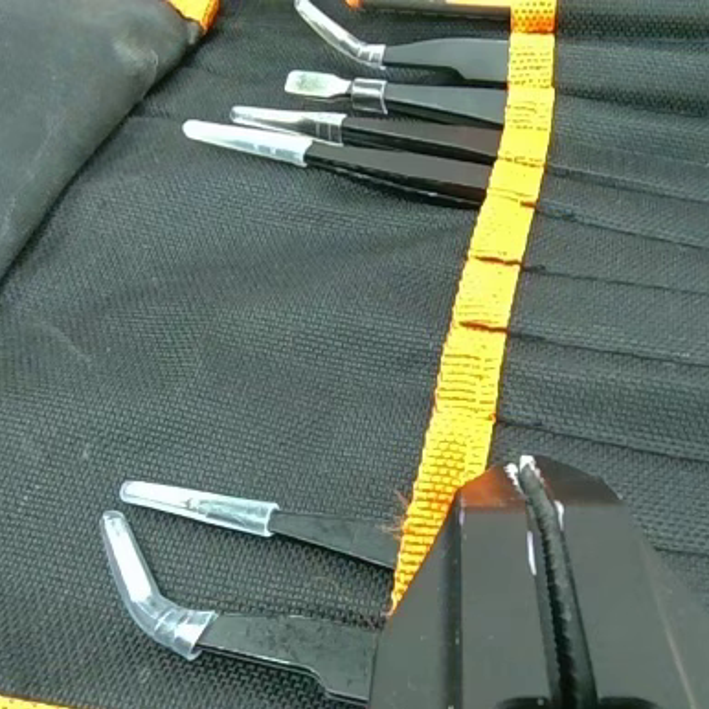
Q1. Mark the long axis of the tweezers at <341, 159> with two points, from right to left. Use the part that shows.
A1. <487, 190> and <184, 126>

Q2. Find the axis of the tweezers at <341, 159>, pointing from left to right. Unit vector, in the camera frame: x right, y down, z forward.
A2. x=0.89, y=0.25, z=-0.38

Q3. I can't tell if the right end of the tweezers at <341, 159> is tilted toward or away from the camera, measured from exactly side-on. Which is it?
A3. Toward

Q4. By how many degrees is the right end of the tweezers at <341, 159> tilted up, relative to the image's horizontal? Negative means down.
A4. -12

